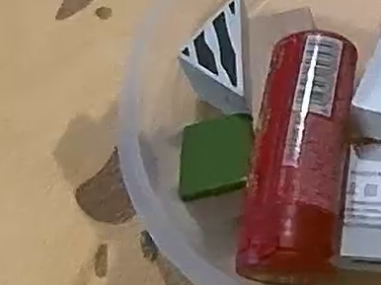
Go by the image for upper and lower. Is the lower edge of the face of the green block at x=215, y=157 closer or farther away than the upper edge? Closer
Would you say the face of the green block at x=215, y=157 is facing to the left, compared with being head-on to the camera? Yes
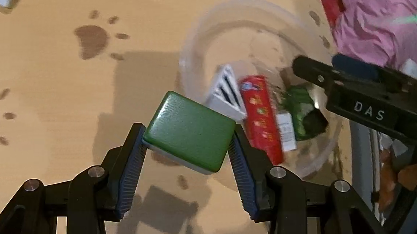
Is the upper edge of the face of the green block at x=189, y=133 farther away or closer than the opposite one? Farther away
